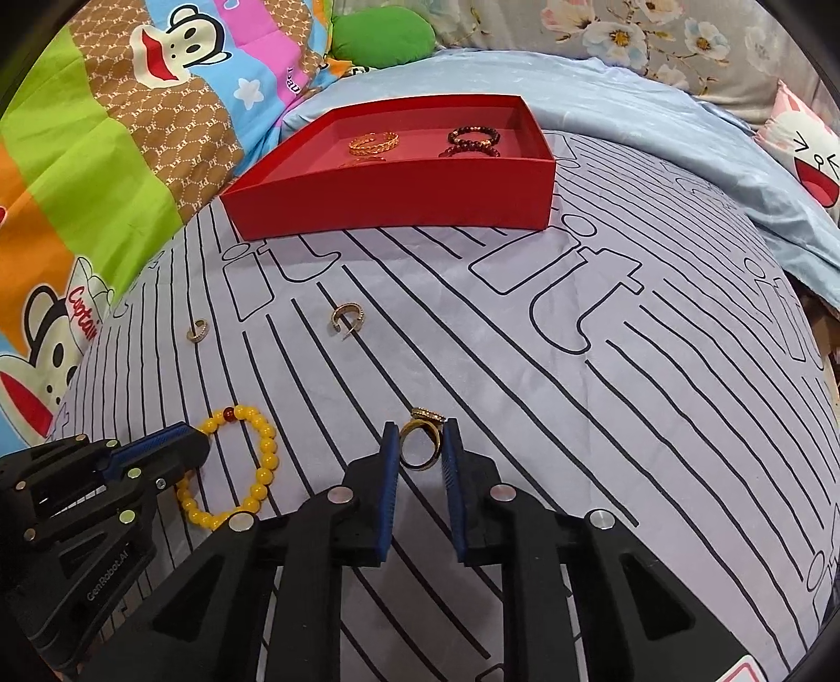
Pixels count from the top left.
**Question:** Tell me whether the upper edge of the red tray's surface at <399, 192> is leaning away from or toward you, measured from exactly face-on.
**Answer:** toward

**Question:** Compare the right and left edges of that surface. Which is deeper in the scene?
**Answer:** left

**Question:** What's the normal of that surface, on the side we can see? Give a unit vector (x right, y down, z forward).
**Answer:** x=-0.16, y=0.83, z=-0.54

